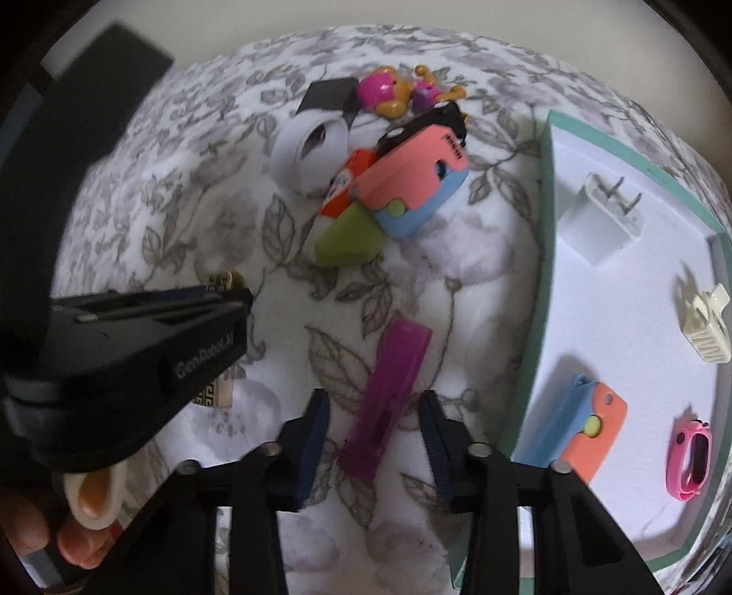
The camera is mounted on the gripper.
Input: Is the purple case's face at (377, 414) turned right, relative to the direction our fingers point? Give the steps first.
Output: Normal (right, down, forward): [-0.14, -0.27, -0.95]
Fingers: [0.02, -0.17, 0.99]
Result: No.
